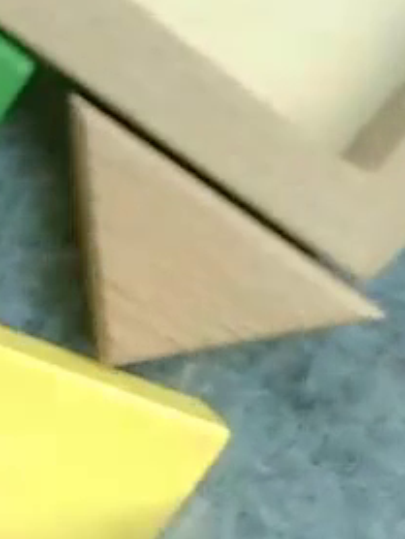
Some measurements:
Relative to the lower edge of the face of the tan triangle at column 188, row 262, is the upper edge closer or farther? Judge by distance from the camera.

Closer

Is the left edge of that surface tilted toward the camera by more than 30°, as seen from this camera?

No

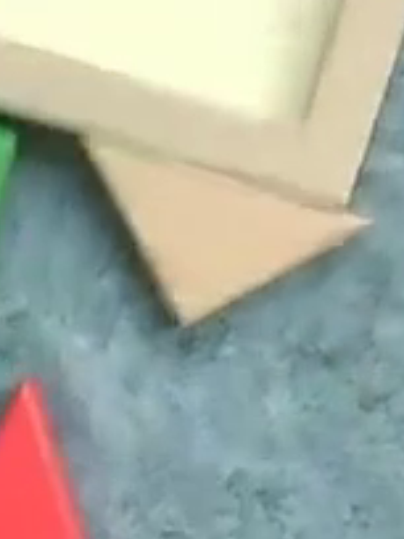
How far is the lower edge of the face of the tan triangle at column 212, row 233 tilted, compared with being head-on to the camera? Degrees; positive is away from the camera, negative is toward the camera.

-2

